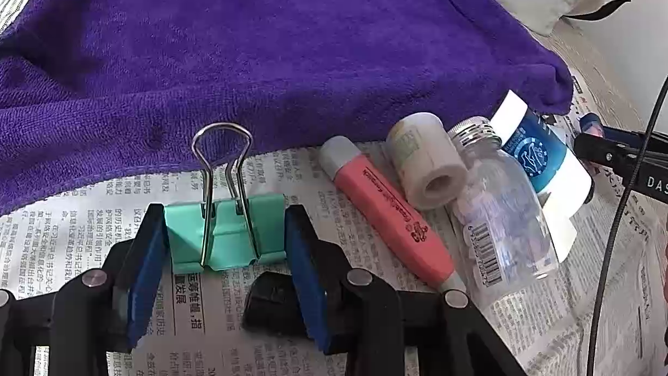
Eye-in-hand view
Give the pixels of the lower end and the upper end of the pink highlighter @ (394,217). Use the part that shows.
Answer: (458,294) and (325,142)
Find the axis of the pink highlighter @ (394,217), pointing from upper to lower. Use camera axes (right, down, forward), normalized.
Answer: [0.66, 0.73, -0.17]
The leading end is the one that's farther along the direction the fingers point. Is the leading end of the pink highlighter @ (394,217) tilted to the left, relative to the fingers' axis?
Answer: yes
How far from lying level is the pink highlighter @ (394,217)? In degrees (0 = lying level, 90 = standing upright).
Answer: 1 degree
